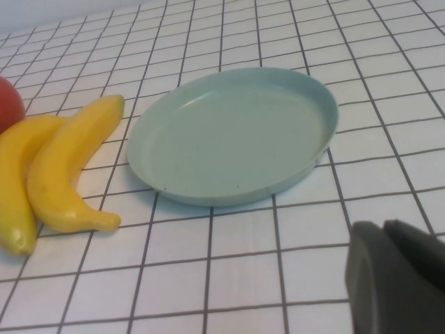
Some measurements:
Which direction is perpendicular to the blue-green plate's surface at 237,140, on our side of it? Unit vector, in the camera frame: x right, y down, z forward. (-0.20, -0.74, -0.64)
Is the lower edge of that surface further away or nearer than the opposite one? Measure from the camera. nearer
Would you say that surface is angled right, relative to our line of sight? no
